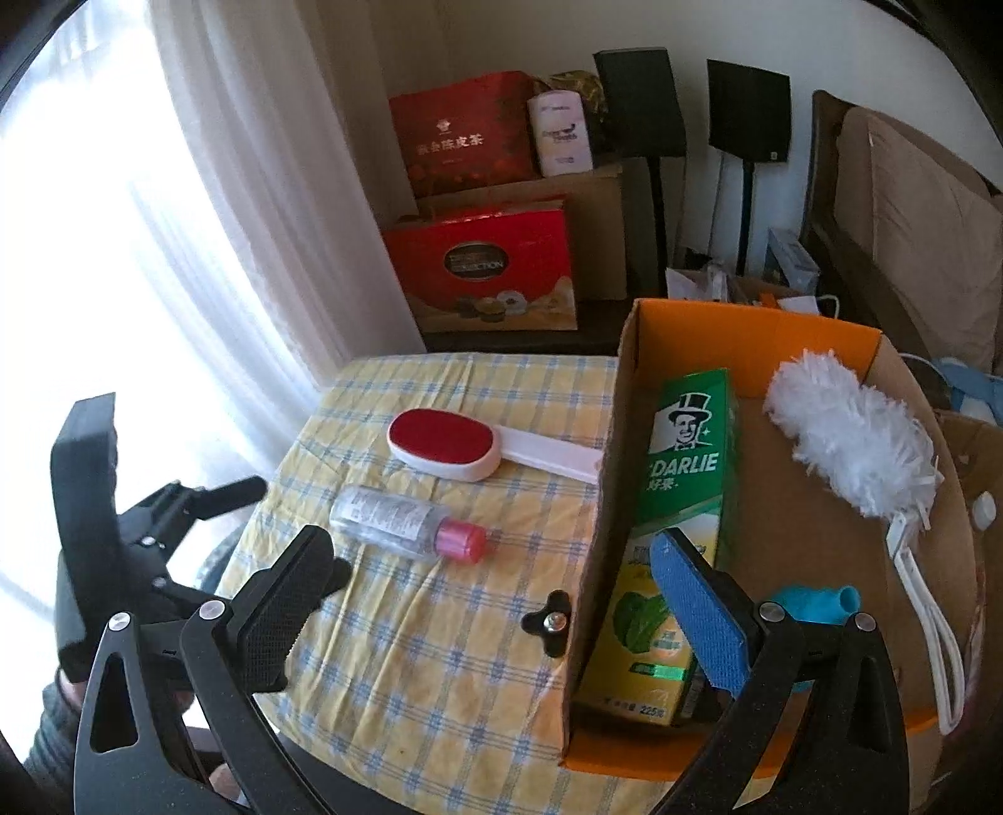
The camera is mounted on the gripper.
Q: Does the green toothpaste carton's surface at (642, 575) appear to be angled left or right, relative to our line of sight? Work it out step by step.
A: Normal (right, down, forward): [-0.60, -0.66, -0.46]
Result: Left.
